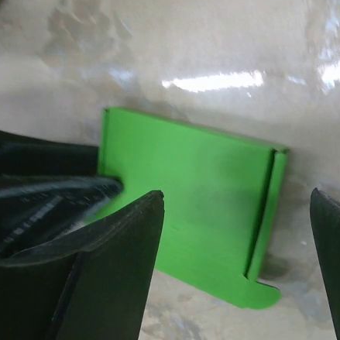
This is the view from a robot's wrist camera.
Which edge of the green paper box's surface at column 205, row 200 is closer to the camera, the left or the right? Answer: Right.
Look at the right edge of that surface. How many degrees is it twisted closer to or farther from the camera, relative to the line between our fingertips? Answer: 22 degrees closer.
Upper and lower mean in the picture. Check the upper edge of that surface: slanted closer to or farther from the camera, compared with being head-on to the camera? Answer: Closer.
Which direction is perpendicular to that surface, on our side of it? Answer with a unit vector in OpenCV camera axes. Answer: (-0.57, 0.16, -0.80)
